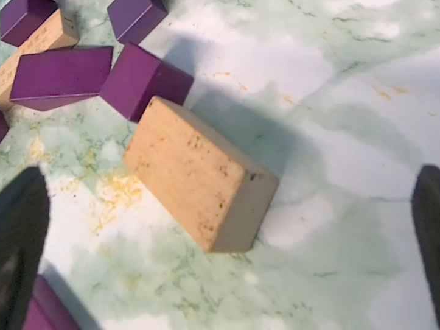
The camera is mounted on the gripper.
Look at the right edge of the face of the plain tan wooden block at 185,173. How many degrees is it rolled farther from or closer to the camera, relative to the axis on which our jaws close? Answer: 31° closer to the camera
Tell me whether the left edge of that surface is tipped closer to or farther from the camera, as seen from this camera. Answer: farther from the camera
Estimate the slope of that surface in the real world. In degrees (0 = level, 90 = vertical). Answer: 0°
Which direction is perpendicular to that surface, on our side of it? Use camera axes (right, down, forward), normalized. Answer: (-0.52, -0.14, -0.84)
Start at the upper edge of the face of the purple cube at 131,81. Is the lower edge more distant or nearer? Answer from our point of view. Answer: nearer
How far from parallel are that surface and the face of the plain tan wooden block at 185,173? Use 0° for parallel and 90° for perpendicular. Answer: 2°
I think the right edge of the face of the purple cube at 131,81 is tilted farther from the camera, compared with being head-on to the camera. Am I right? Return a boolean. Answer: false
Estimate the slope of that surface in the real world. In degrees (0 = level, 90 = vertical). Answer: 2°
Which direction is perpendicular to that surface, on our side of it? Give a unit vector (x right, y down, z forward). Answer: (-0.50, -0.11, -0.86)
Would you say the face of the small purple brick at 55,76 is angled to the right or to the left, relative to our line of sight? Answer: to the left
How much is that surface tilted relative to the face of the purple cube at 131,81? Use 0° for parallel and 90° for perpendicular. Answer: 21°
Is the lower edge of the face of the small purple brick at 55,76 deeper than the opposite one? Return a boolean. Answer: false
